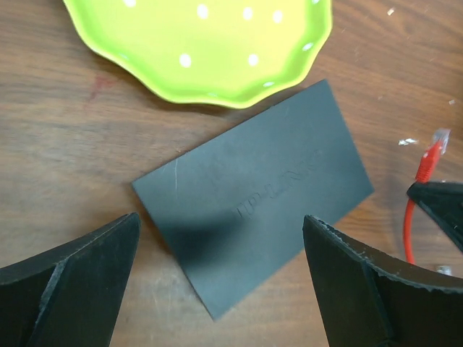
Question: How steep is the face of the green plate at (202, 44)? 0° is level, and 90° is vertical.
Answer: 1°

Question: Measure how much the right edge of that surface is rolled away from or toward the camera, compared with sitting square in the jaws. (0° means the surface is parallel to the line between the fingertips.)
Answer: 21° away from the camera

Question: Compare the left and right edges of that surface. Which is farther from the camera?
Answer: the right edge

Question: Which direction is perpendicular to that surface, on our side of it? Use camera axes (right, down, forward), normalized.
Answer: (0.36, -0.05, -0.93)

